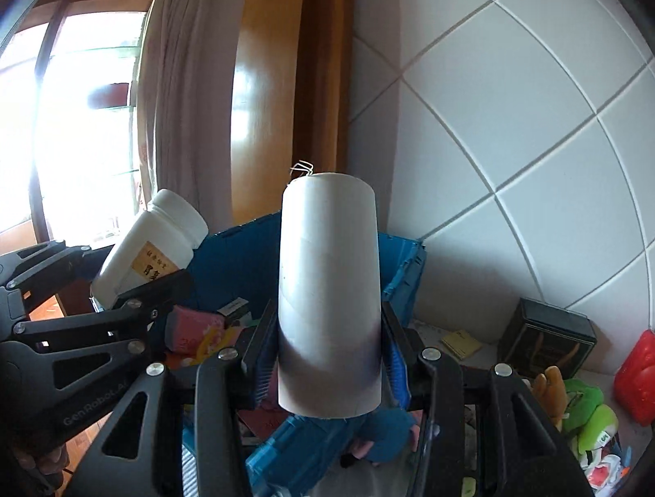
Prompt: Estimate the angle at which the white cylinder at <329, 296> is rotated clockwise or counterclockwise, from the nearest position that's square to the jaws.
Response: 0 degrees

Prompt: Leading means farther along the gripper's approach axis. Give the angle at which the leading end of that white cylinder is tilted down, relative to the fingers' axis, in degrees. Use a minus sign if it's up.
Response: -60

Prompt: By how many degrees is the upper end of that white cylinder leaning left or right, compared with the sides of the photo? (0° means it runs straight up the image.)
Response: 0 degrees

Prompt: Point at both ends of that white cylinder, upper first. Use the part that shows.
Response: <328, 173> and <328, 418>

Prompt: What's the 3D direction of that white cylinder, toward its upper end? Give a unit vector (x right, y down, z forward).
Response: (0.00, -0.97, 0.24)

